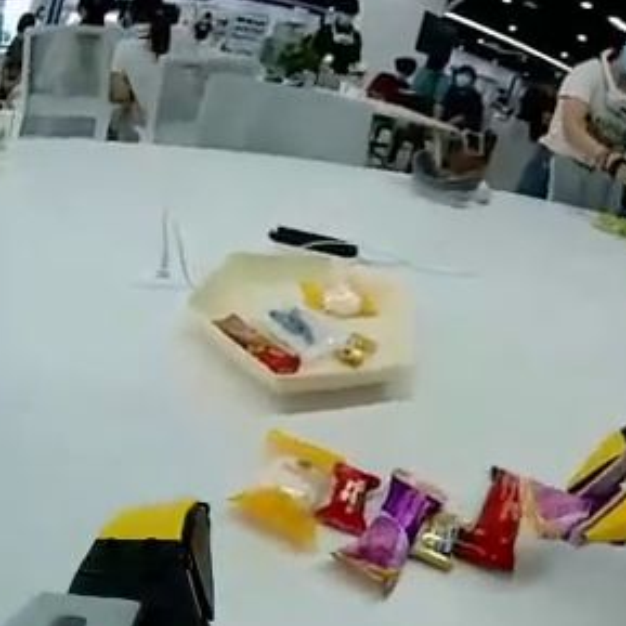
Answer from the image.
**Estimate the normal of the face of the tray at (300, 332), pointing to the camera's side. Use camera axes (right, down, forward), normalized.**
(0.21, -0.87, -0.45)

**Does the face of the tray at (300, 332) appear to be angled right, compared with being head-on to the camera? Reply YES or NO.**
YES

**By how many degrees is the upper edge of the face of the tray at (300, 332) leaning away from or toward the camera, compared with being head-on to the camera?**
away from the camera by 60°

